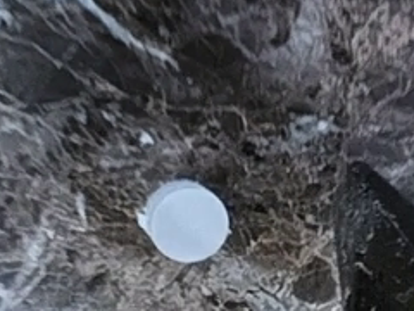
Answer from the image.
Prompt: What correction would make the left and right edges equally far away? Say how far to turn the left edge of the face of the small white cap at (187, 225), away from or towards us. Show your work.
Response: Normal (right, down, forward): x=0.08, y=0.01, z=-1.00
Result: Turn it away from us by 3 degrees.

